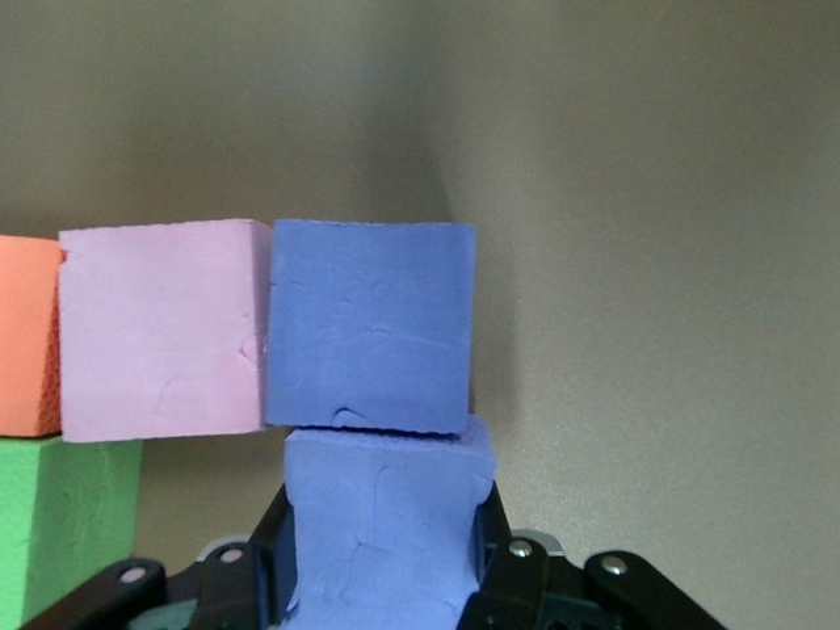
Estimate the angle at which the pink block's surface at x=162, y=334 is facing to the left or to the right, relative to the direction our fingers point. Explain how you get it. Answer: Normal (right, down, forward): x=-0.05, y=-0.06, z=-1.00
Fingers: x=0.00, y=-0.11, z=0.99
Result: 3° left
